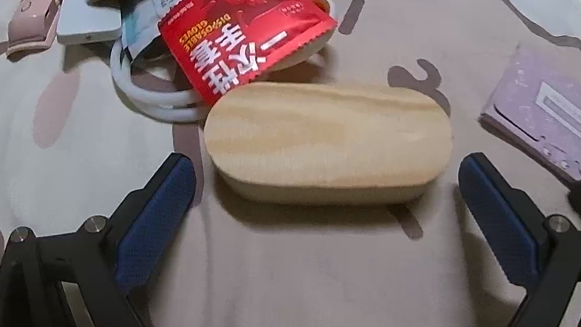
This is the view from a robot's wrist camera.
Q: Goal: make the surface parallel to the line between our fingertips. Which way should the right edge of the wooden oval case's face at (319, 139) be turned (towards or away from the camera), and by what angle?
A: turn it 2° towards the camera
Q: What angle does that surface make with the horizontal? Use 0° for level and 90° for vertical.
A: 5°
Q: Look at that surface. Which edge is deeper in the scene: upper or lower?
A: upper
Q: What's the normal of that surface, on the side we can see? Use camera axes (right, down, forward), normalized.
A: [-0.05, -0.29, -0.95]
